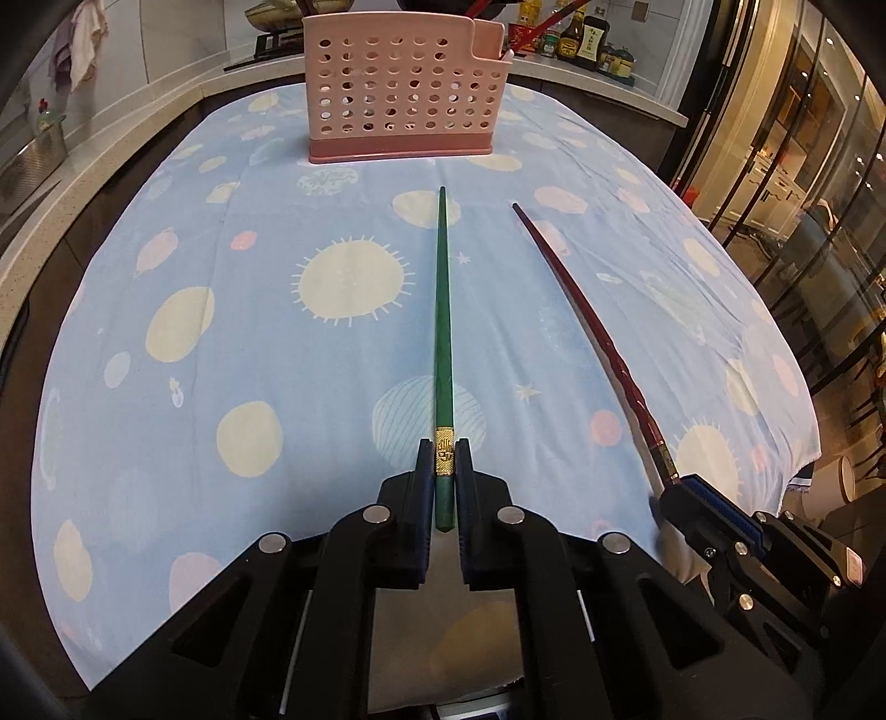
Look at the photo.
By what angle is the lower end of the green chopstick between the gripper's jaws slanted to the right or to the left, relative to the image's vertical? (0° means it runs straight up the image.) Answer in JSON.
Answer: {"direction": "right", "degrees": 1}
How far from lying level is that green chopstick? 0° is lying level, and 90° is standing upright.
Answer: 3°.
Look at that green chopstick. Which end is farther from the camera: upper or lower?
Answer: Upper.
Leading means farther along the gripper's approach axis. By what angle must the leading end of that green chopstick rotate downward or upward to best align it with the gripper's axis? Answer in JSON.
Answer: {"turn": "down", "degrees": 40}
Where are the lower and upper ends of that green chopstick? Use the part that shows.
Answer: 445,532 and 441,186
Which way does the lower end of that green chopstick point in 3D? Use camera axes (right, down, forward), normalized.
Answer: [0.01, 0.83, -0.56]
